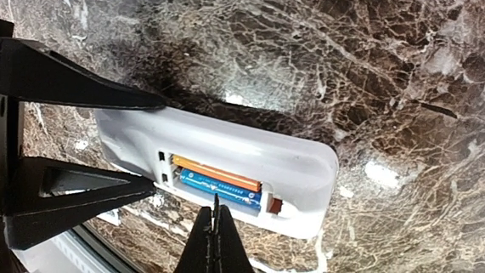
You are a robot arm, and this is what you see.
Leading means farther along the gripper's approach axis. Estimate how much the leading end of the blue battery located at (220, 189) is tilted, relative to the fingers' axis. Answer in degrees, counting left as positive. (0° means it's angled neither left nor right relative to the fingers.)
62

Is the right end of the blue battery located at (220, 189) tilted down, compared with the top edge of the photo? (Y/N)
Y

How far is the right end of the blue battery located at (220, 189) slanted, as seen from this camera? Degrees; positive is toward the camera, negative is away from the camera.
19

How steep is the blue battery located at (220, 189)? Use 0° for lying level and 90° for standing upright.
1°

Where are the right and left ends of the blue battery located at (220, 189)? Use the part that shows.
(262, 202) and (180, 174)

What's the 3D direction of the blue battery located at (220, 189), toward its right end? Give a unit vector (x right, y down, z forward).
[0.92, 0.24, -0.31]

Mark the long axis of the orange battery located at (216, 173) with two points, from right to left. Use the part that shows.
(261, 187) and (171, 158)

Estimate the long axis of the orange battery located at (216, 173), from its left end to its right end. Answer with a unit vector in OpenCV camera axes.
[0.91, 0.23, -0.34]

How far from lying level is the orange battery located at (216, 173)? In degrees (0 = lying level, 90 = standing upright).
1°

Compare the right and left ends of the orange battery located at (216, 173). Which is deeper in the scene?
the left end

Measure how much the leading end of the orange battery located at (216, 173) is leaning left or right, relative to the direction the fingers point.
61° left

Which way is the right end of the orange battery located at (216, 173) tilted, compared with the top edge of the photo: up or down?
down

